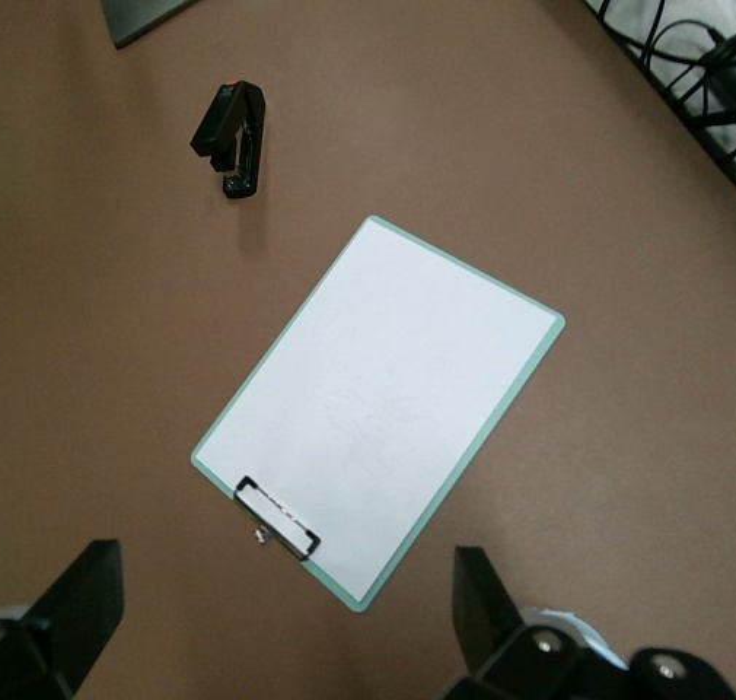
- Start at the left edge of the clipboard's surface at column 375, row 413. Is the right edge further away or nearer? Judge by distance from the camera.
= nearer
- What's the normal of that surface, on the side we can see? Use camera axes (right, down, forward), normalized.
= x=-0.24, y=-0.32, z=-0.92
